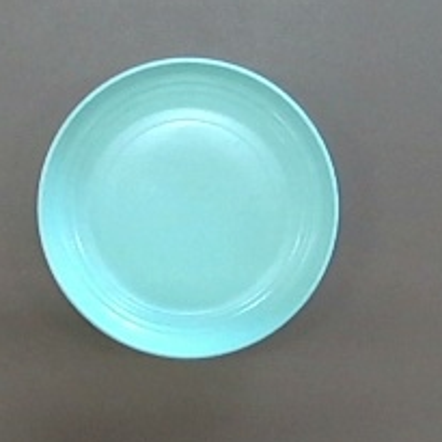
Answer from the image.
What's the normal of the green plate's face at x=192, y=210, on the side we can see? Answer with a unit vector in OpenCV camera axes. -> x=0.06, y=0.12, z=-0.99
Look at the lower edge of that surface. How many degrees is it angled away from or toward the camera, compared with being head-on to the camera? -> Away by 6 degrees
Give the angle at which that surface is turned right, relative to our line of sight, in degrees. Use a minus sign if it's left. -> 1
